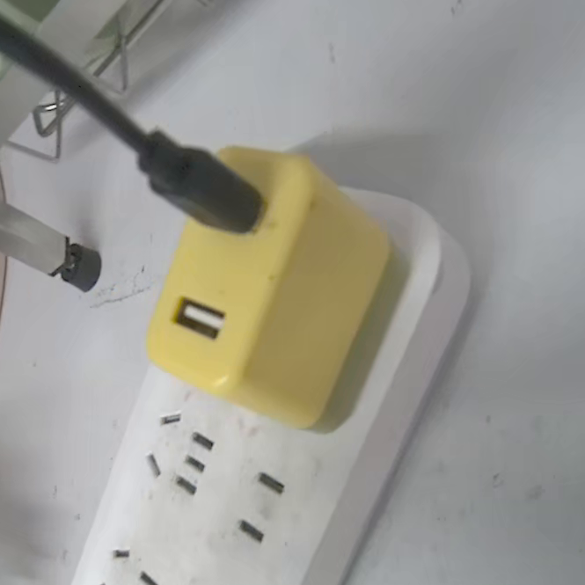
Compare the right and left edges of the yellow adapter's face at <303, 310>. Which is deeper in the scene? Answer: Right.
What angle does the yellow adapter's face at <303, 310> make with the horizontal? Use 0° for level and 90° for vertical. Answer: 84 deg.
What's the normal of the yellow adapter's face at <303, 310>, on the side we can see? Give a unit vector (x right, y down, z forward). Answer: x=0.75, y=0.24, z=-0.62
